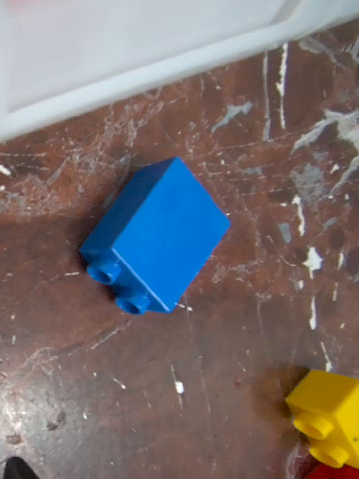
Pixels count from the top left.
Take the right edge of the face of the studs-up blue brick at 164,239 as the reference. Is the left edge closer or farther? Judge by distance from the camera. closer
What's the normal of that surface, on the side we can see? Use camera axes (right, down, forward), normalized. [0.77, -0.05, -0.64]
